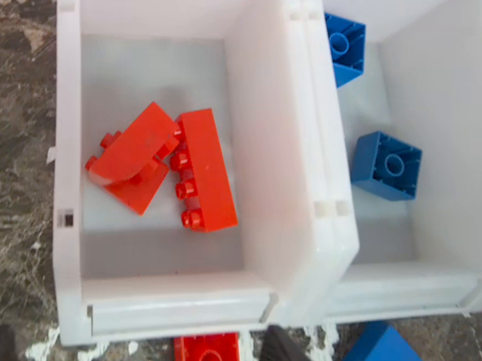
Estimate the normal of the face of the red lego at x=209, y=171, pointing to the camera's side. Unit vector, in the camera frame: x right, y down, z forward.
x=0.36, y=-0.10, z=-0.93
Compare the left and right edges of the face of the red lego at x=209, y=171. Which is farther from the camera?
Right.
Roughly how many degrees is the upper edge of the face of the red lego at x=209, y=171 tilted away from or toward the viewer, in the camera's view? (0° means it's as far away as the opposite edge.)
Away by 7°.
